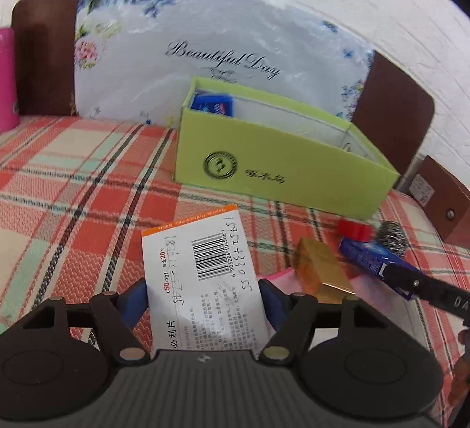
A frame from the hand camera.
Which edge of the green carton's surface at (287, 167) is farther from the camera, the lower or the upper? lower
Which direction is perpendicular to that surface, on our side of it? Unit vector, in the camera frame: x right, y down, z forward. [0.04, 0.70, -0.71]
